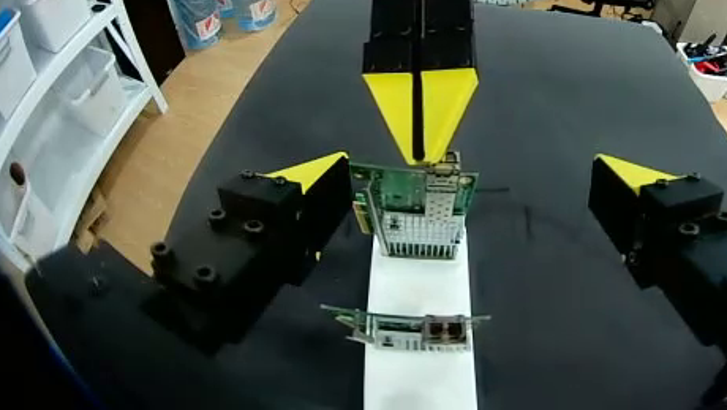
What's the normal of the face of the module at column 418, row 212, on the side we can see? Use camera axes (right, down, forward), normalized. (-0.17, 0.87, -0.46)
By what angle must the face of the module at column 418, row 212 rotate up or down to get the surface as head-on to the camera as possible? Turn it up by 63 degrees
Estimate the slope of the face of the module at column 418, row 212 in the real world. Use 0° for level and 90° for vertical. 88 degrees
